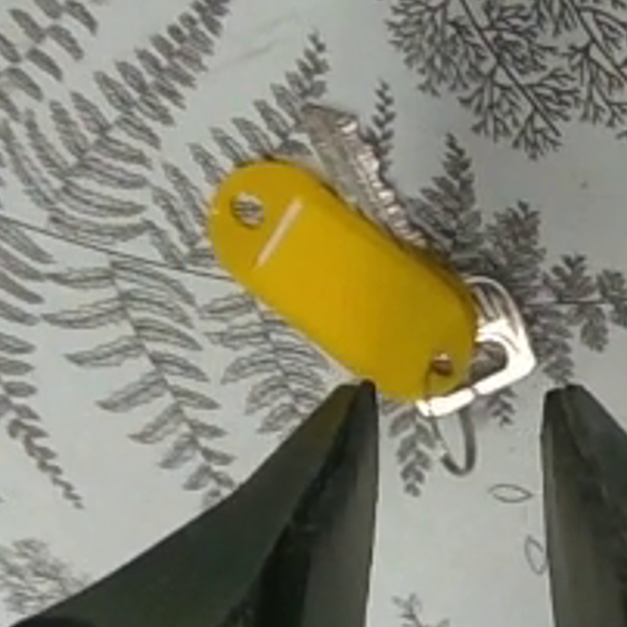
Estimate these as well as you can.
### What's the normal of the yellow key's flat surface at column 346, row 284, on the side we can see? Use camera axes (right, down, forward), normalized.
[-0.34, 0.26, -0.90]

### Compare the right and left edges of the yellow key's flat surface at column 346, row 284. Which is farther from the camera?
left

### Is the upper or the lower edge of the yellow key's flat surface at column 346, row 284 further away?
lower

